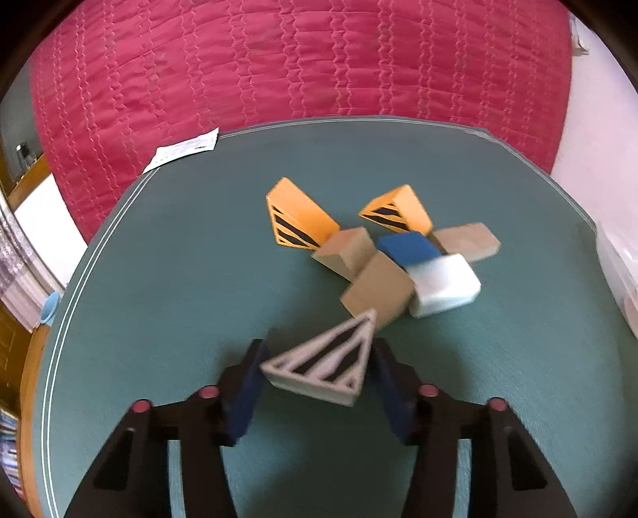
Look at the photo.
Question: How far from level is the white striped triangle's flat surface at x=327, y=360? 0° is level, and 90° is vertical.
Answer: 8°

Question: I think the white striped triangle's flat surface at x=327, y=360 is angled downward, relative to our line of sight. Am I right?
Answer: no

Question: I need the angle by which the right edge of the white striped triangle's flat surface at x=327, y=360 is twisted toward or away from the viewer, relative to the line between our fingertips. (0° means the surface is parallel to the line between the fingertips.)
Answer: toward the viewer by 4°

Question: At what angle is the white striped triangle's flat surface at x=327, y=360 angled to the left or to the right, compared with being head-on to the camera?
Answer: to the left by 2°

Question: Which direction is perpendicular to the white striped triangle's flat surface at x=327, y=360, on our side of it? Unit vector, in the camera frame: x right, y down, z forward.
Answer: x=-0.05, y=-0.78, z=-0.63

